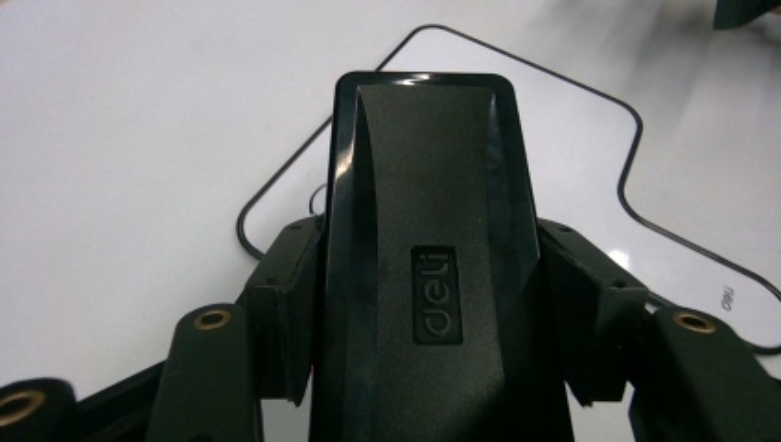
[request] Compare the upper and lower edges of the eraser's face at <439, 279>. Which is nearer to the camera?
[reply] lower
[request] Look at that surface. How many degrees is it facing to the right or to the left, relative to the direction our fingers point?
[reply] 4 deg right
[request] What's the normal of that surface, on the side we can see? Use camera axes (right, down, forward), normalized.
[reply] (0.05, -0.41, -0.91)
